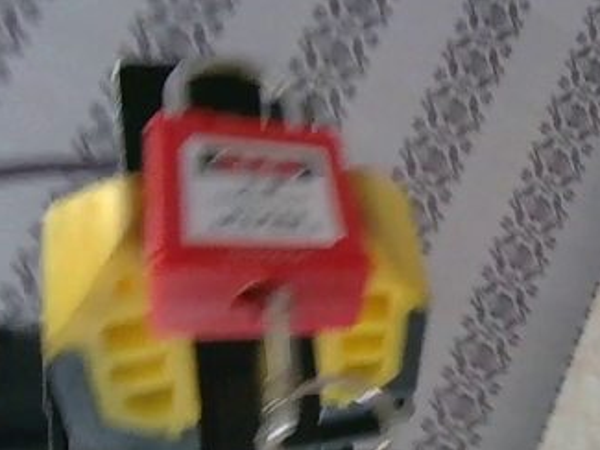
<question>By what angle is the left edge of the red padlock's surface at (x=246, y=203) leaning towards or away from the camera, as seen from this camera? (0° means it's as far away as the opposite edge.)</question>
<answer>towards by 7°</answer>
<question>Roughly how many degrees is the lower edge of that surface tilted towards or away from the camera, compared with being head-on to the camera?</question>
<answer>towards by 48°</answer>
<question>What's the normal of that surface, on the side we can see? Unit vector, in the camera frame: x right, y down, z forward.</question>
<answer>x=0.12, y=-0.72, z=-0.68</answer>
